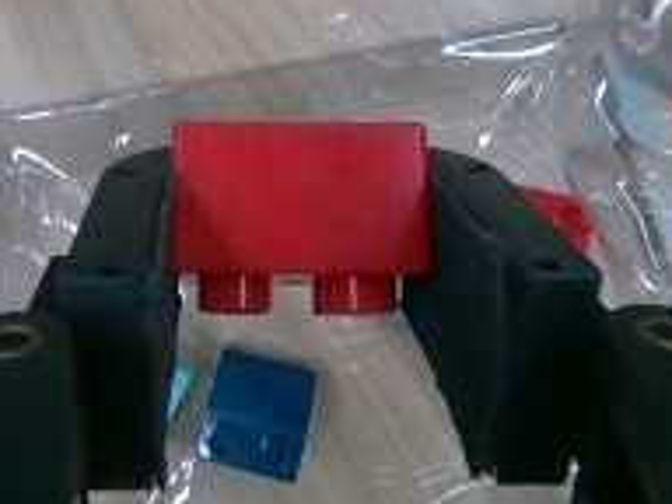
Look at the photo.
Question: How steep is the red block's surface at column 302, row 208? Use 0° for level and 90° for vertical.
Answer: 2 degrees.

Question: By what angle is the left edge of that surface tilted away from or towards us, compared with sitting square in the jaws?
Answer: Away from us by 3 degrees.

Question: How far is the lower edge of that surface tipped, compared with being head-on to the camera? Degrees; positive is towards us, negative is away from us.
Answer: 6

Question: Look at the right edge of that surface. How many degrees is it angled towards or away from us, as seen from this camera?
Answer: Away from us by 3 degrees.

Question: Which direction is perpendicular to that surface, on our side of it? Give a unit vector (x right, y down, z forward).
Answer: x=0.09, y=-0.05, z=-0.99

